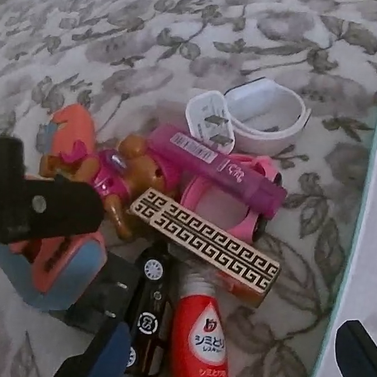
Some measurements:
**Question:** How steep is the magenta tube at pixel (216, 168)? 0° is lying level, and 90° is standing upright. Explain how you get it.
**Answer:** Ends: right (282, 204); left (149, 133)
Axis, left to right (right, down, forward): [0.83, 0.47, -0.31]
Up: [-0.21, -0.57, -0.80]
Result: 11 degrees.

